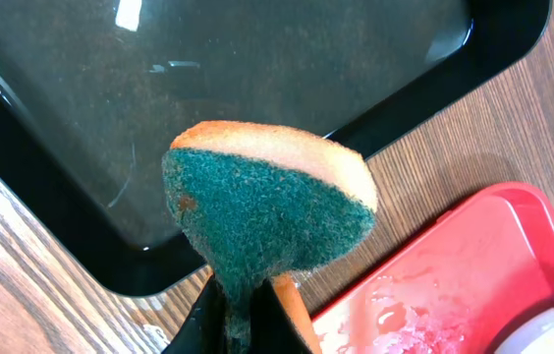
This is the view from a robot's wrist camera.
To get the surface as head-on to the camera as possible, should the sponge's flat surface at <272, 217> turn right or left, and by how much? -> Turn it 3° left
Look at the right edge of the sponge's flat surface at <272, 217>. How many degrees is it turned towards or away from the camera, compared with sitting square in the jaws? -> 2° towards
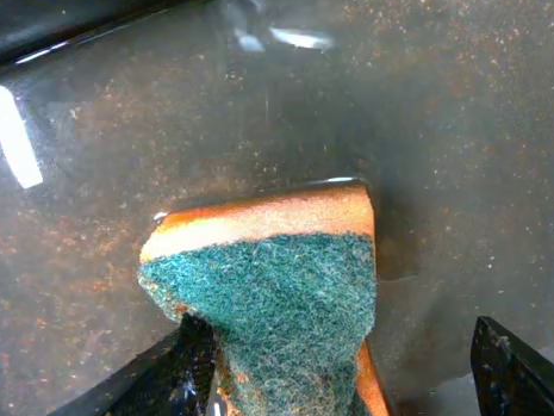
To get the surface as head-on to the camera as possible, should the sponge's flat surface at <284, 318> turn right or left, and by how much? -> Turn it 5° right
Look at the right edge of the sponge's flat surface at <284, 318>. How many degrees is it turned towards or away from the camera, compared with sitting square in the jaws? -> 3° away
